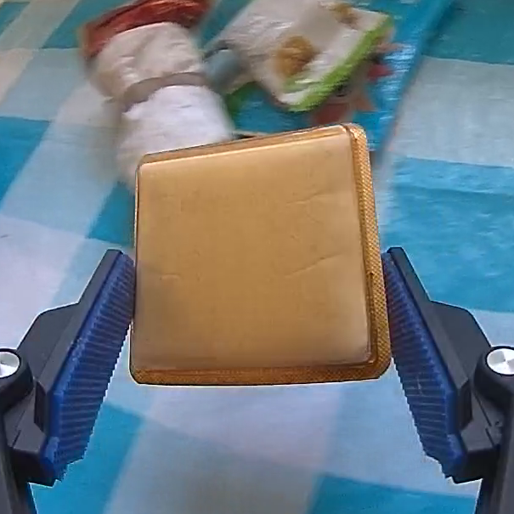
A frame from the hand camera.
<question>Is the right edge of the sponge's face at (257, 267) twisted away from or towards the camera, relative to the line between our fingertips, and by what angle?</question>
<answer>Towards the camera by 16°.</answer>
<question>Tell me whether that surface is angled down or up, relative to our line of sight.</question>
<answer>Up.</answer>
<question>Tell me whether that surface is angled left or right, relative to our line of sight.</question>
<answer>Left.</answer>
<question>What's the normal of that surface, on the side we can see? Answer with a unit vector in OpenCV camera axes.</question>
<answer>x=-0.28, y=-0.24, z=-0.93</answer>
